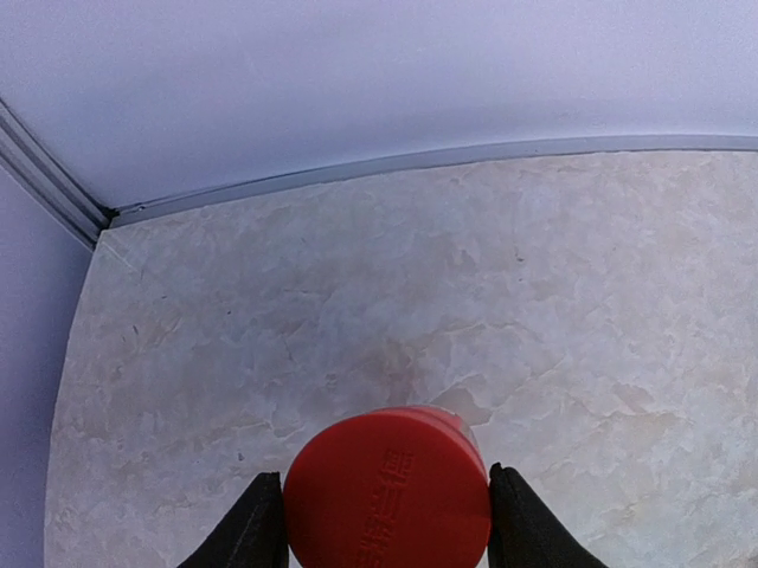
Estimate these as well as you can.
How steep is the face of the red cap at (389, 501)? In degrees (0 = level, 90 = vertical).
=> 9 degrees
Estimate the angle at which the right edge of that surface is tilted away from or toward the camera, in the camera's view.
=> 7 degrees toward
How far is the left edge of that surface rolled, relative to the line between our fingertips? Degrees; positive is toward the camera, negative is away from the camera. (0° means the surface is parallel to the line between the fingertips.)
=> -7
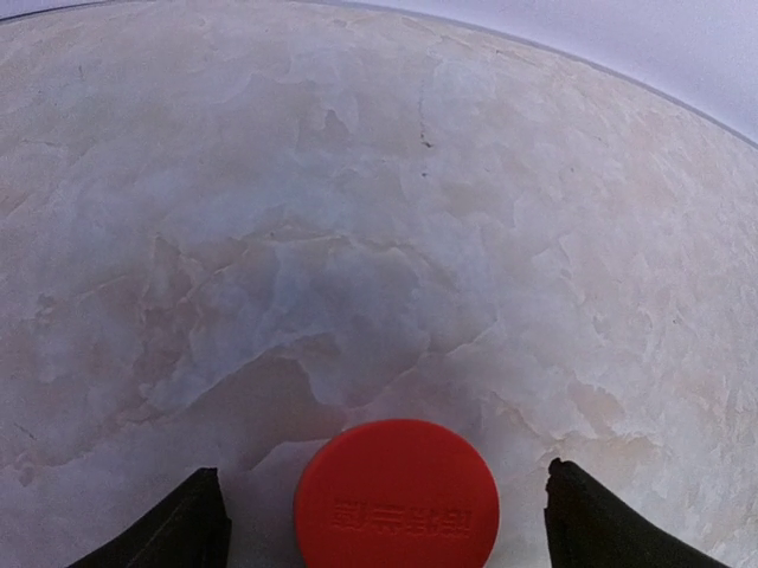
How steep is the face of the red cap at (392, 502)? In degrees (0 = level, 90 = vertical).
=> 3 degrees
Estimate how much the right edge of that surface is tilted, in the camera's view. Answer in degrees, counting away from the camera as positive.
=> 12
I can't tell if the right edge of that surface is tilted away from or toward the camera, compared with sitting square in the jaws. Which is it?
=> Away
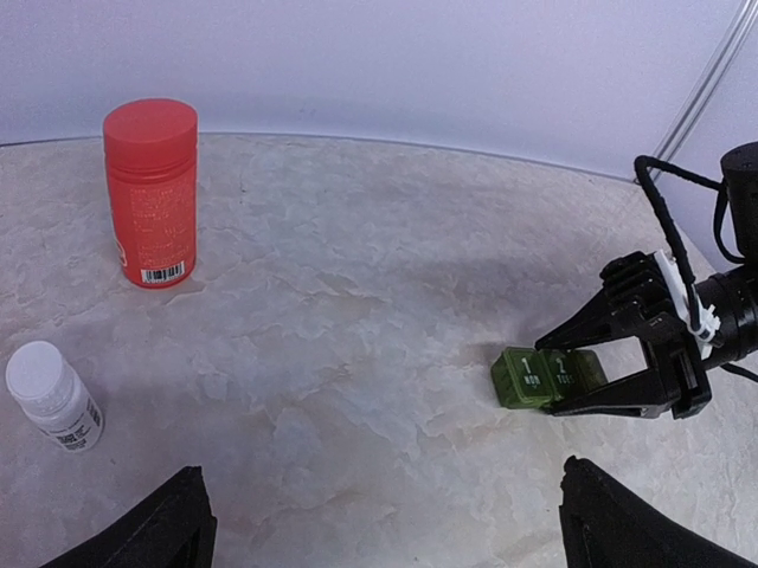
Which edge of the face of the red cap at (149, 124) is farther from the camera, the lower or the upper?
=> Upper
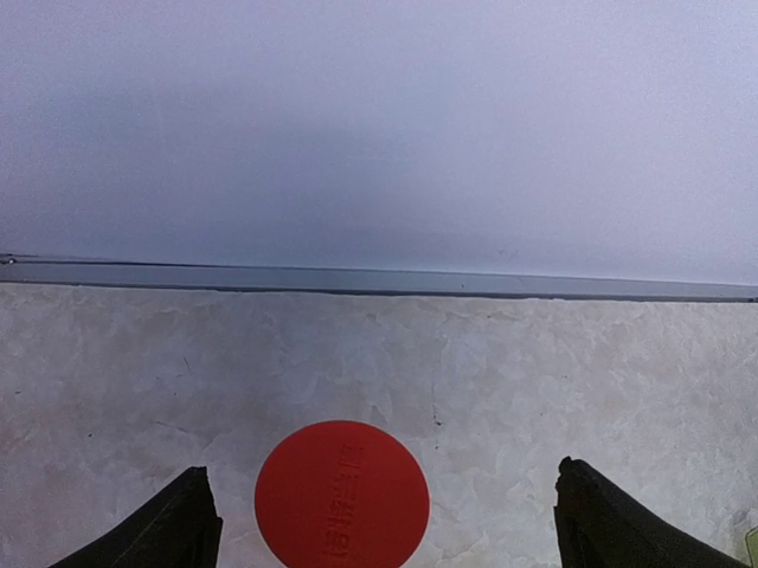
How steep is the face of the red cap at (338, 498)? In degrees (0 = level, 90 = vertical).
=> 1 degree
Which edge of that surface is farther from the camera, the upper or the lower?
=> Upper
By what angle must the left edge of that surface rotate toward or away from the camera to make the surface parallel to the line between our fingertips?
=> Turn it 9 degrees away from the camera
